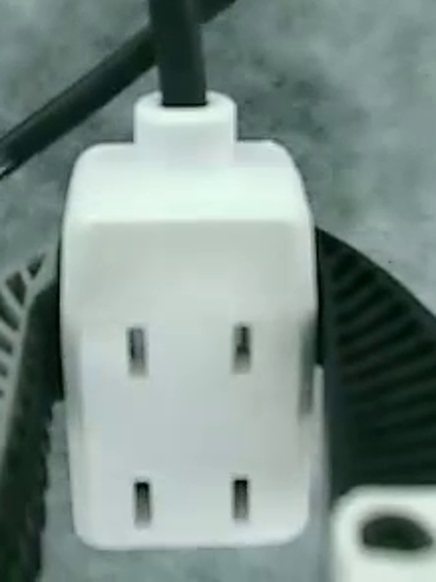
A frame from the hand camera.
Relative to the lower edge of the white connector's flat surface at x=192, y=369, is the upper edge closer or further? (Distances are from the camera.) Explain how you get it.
Normal (right, down, forward): [-0.02, 0.41, -0.91]
Result: Closer.

